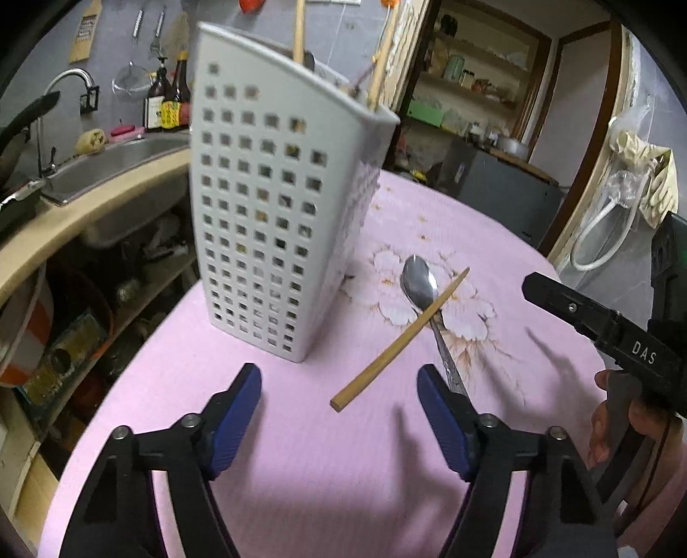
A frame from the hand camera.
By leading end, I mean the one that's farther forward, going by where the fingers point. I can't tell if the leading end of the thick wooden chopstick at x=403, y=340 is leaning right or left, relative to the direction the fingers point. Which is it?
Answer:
right
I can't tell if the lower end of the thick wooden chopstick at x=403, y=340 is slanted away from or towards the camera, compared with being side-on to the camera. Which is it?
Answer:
towards the camera
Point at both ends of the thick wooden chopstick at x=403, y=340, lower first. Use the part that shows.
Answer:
x=332, y=407 and x=469, y=268
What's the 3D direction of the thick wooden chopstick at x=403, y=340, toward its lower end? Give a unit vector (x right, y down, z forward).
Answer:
x=-0.66, y=0.37, z=-0.66
